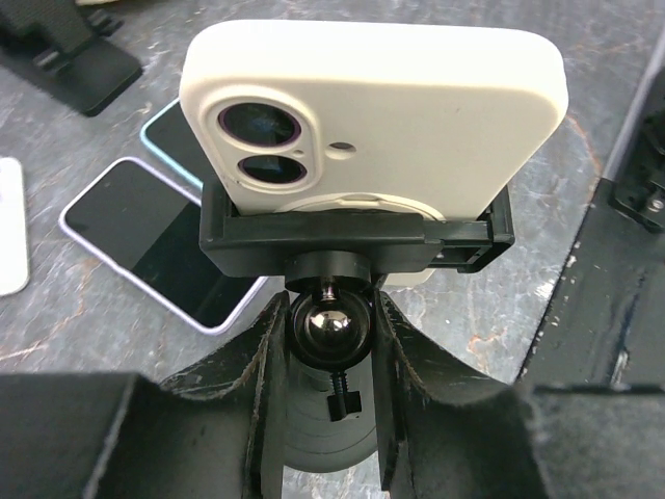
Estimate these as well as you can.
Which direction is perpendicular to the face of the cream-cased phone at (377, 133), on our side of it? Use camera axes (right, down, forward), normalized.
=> (-0.02, 0.94, -0.35)
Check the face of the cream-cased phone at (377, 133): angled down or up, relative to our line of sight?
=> down
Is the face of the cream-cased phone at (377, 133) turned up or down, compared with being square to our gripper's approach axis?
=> down
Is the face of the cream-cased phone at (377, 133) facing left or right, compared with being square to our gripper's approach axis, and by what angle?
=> 1 degree left
